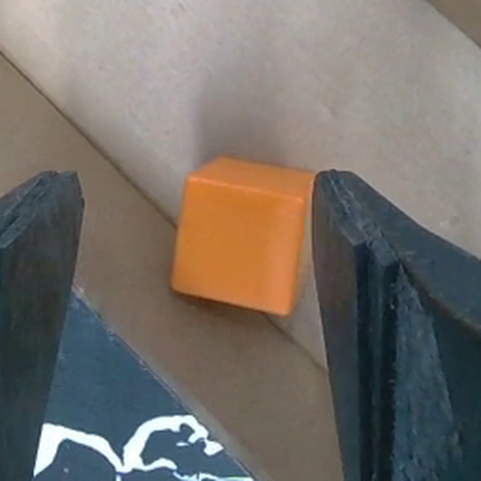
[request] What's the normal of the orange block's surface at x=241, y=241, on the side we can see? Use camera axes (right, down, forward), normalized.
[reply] x=-0.22, y=0.22, z=-0.95
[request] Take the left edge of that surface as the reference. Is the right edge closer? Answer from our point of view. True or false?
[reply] true
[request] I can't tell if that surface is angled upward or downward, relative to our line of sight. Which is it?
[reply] downward
